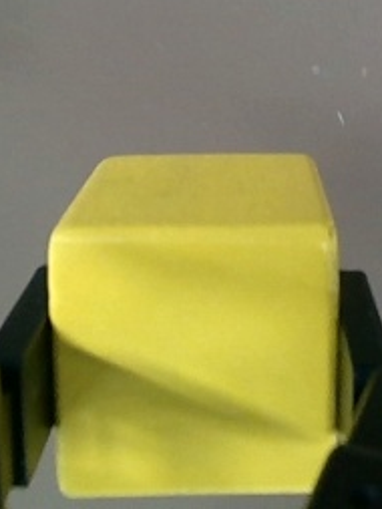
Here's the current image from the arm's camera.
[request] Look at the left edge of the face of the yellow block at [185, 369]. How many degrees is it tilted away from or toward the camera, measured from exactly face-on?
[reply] 5° away from the camera
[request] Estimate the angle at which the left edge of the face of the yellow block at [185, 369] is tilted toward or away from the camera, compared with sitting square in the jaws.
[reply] 1° away from the camera
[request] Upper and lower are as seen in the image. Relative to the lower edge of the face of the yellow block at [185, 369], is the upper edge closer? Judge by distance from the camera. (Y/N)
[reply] Y
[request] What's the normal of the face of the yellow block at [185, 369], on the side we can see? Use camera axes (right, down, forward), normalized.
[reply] x=-0.08, y=0.34, z=-0.94
